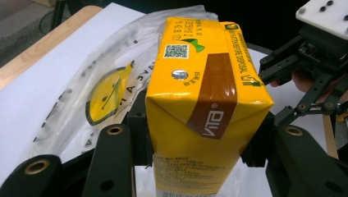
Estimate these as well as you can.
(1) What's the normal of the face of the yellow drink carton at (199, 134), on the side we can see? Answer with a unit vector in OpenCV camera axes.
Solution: [-0.05, 0.66, -0.75]
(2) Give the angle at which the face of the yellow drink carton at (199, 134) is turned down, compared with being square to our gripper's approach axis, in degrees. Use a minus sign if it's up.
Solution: 24
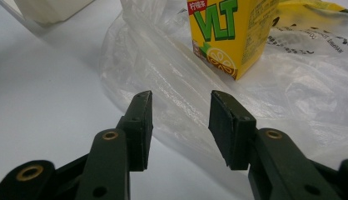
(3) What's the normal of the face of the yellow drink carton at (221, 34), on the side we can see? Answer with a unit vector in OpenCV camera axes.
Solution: [-0.72, 0.63, -0.28]
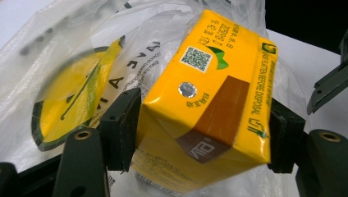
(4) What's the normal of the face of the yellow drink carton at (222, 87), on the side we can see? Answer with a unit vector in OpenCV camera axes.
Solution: [0.18, -0.48, -0.86]
